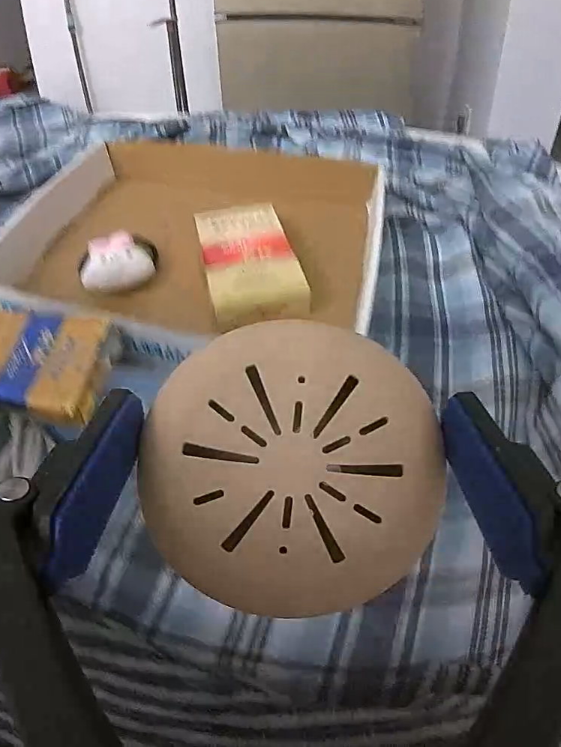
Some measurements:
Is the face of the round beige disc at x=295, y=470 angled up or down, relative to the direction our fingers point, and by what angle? 43° up.
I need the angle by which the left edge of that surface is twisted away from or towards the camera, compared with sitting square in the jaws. 0°.
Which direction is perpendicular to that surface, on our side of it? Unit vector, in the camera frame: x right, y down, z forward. (-0.01, -0.27, -0.96)
